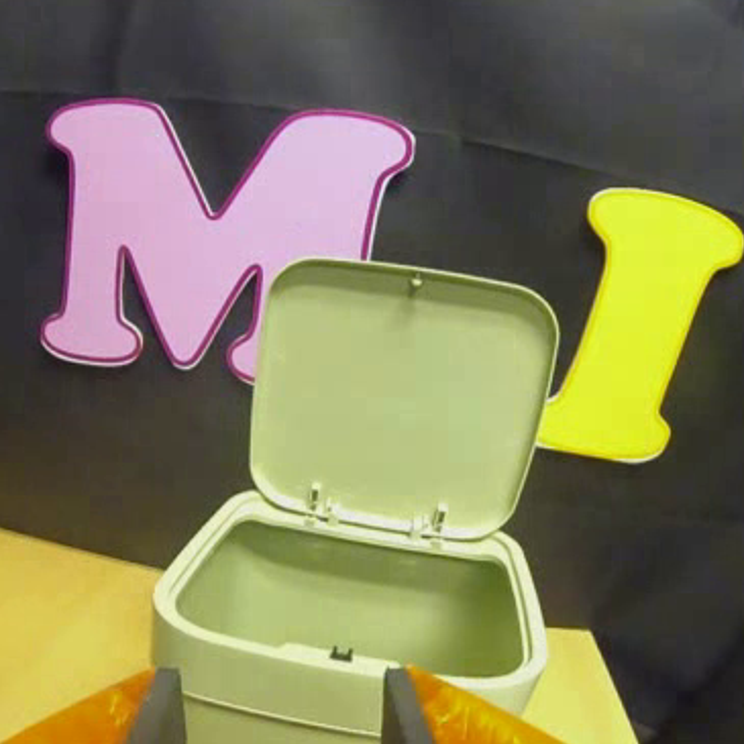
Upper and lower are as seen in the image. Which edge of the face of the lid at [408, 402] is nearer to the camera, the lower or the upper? upper
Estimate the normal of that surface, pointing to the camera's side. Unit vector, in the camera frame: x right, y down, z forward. [-0.15, 0.23, -0.96]
